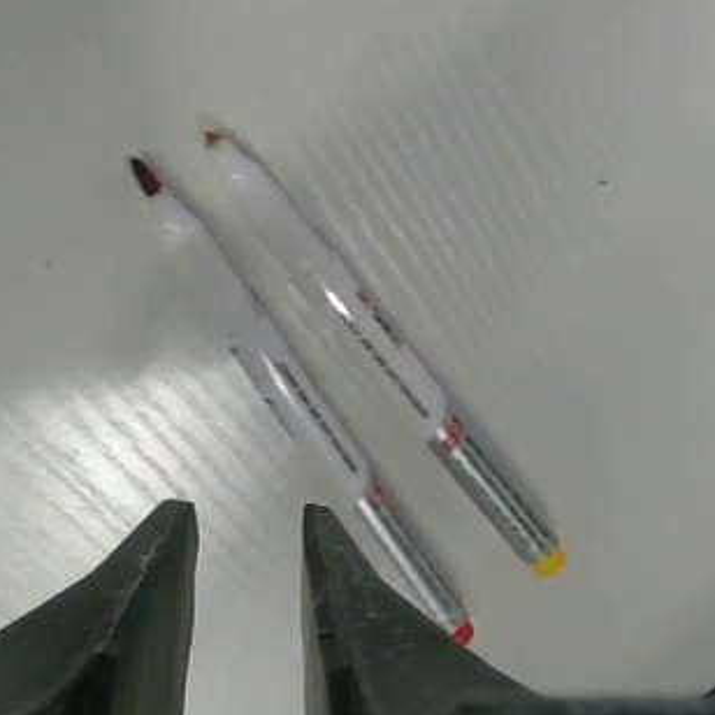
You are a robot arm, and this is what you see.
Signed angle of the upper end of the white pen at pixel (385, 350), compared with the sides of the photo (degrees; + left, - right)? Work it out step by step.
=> Ends: upper (214, 127); lower (556, 575)
Result: 37
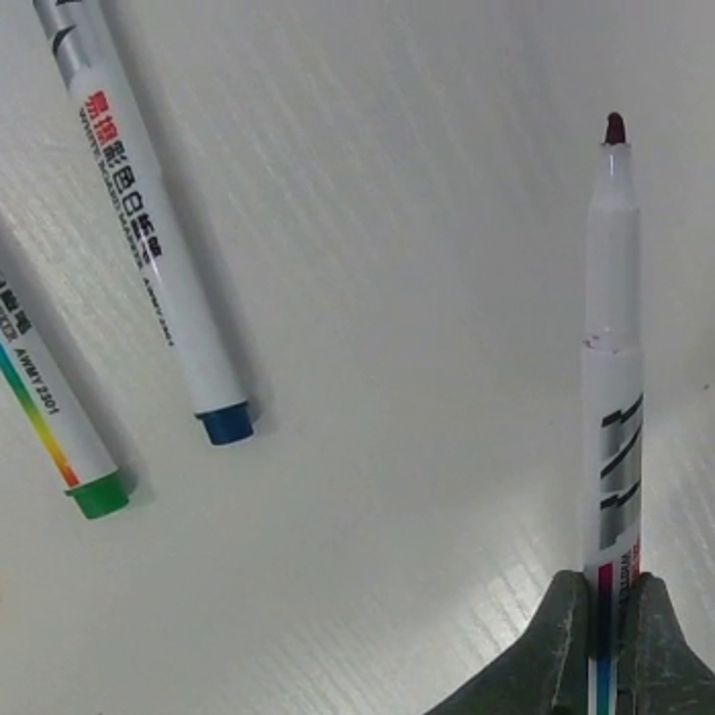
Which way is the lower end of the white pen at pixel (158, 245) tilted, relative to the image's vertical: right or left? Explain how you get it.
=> Ends: lower (230, 443); upper (66, 0)
Result: Right
